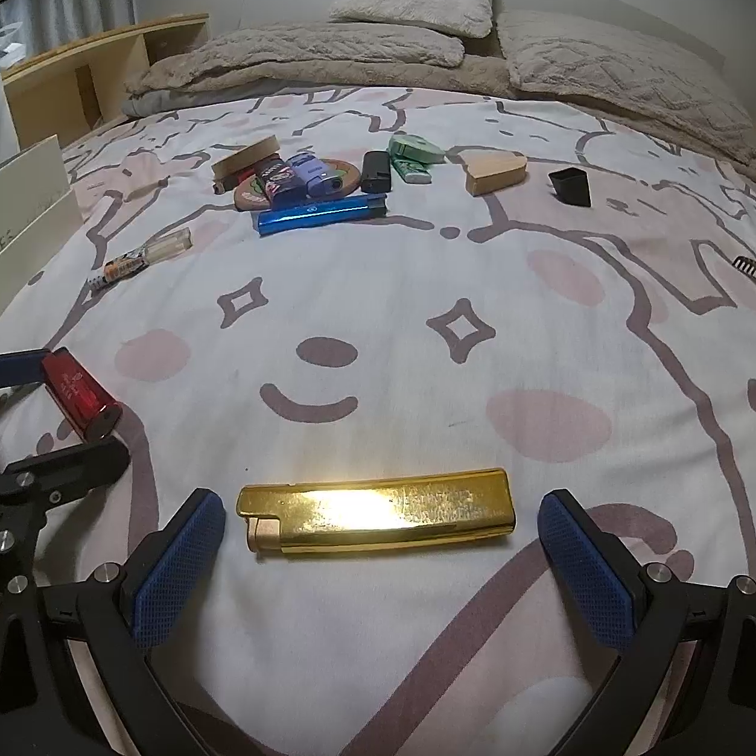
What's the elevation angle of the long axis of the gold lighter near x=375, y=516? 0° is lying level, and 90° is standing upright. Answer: 0 degrees
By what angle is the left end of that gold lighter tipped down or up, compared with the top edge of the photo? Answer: down by 4 degrees
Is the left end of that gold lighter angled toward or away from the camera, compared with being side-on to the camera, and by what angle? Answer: away from the camera by 2 degrees
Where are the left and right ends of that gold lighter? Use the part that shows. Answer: x=237, y=520 and x=512, y=499
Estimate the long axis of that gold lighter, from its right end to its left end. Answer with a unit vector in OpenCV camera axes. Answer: (-1.00, 0.08, -0.01)
